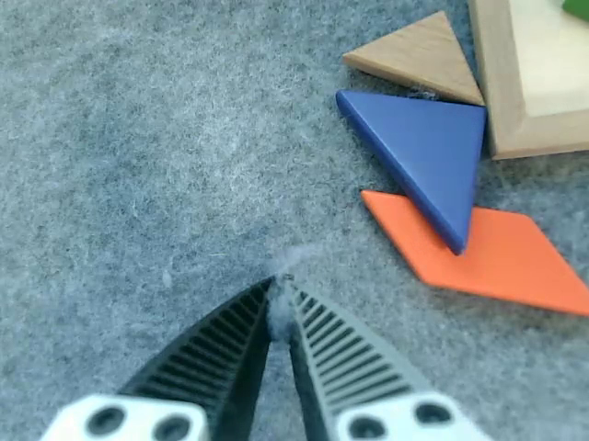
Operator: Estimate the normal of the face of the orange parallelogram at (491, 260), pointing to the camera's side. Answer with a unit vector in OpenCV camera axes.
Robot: [-0.22, -0.16, -0.96]
